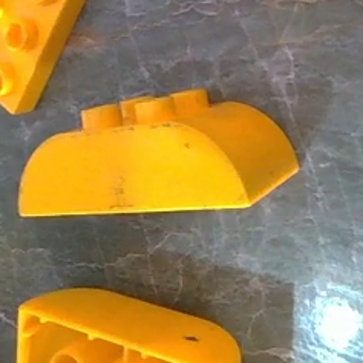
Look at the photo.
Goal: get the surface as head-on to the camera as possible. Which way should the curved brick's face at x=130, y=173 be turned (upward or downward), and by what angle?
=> turn it up by 16°
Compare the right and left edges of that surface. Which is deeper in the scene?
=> left
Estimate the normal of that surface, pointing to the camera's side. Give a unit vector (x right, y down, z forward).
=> [-0.50, 0.24, -0.83]
